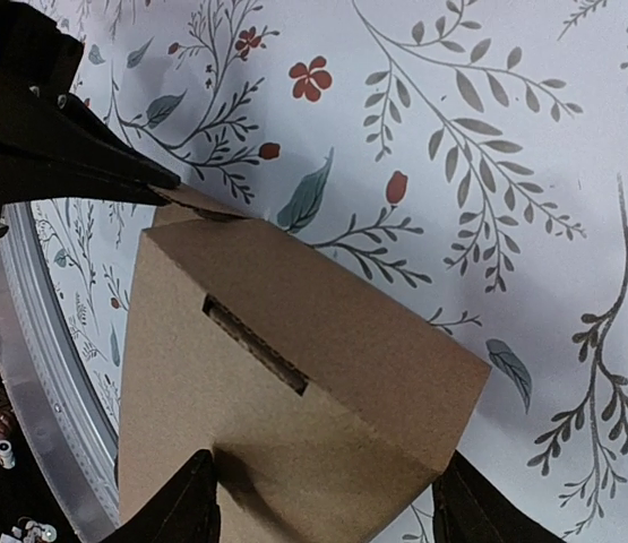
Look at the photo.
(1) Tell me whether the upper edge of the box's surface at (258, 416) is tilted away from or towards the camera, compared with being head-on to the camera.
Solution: Towards
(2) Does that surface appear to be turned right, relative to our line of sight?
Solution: Nope
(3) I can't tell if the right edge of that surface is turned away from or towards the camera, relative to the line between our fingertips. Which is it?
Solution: Towards
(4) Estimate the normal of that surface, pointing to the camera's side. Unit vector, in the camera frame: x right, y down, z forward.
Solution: (-0.56, 0.14, -0.82)
